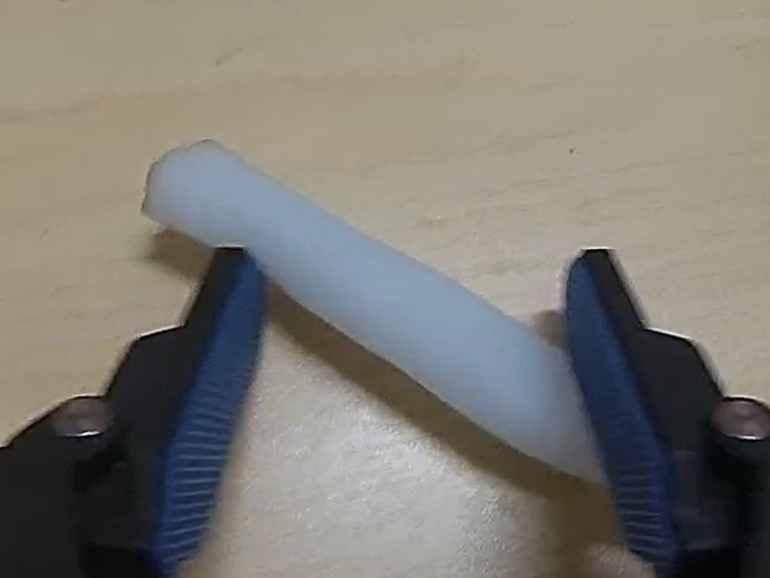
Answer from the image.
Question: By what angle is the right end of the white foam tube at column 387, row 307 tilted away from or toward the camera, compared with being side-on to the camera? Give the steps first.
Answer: Ends: right column 618, row 452; left column 166, row 147
Axis, left to right (right, down, forward): x=0.81, y=0.55, z=-0.19
Result: Toward the camera by 11°.

